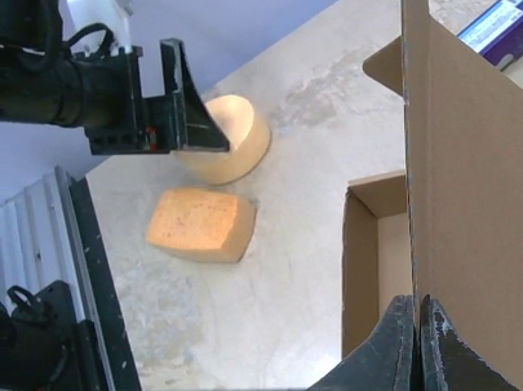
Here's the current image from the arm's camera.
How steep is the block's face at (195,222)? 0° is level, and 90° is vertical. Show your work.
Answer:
Normal (right, down, forward): (-0.52, -0.48, -0.71)
Up: (-0.51, -0.51, -0.69)
Result: 3 degrees
